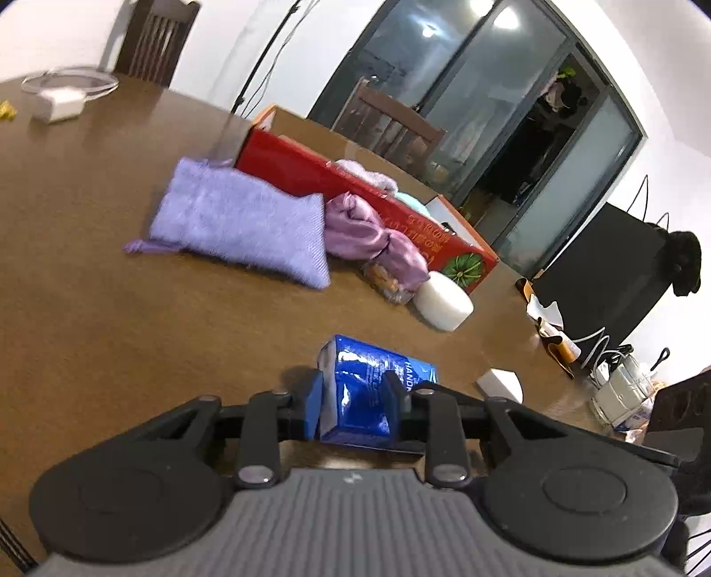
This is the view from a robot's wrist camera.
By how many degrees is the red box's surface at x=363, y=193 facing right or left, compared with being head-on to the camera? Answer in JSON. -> {"direction": "right", "degrees": 8}
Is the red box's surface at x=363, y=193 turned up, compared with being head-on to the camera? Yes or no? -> no
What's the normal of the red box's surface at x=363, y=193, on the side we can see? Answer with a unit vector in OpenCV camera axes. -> x=0.11, y=0.64, z=-0.76
